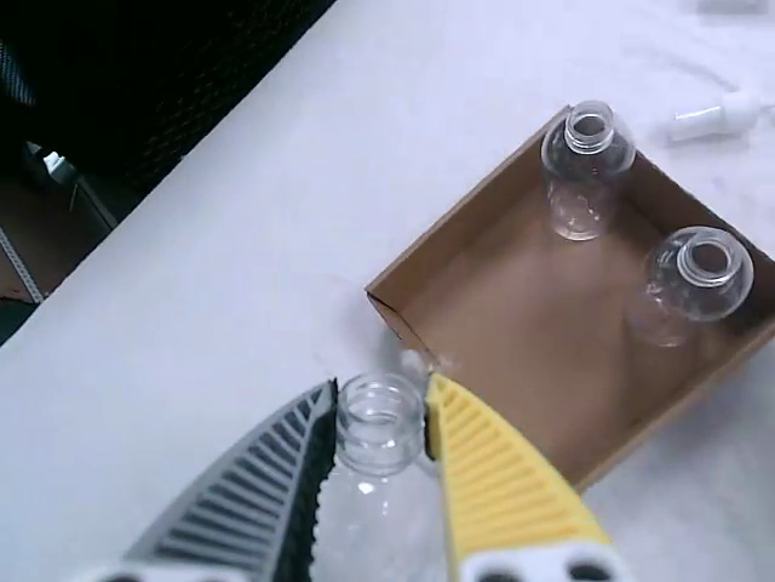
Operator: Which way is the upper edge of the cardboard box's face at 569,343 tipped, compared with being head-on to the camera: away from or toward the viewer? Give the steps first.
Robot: Normal (right, down, forward): x=-0.25, y=-0.24, z=-0.94
Result: away
